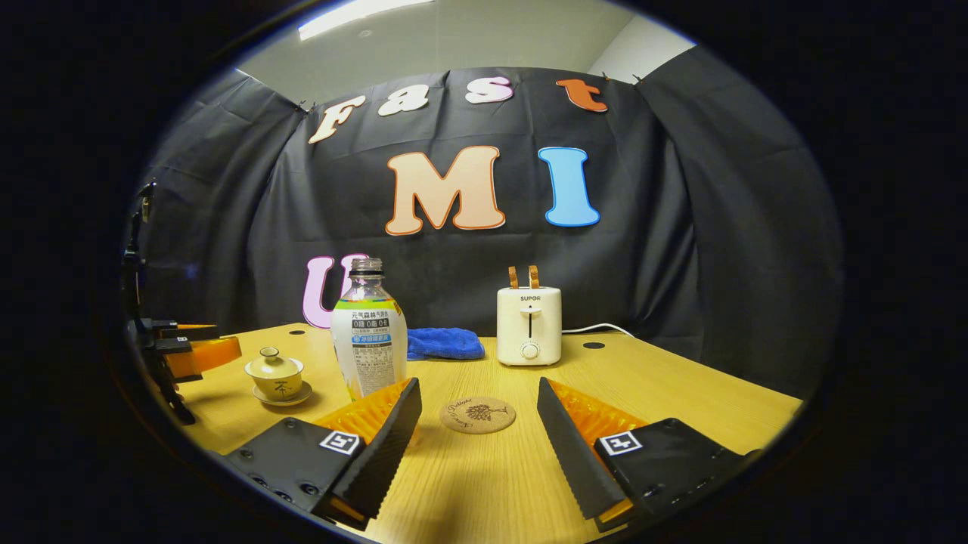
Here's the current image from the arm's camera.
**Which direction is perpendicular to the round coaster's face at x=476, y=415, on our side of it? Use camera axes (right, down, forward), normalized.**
(-0.05, -1.00, 0.02)

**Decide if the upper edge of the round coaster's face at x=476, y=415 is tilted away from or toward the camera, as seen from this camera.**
away from the camera

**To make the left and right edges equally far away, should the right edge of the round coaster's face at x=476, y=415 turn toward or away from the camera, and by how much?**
turn it 5 degrees away from the camera

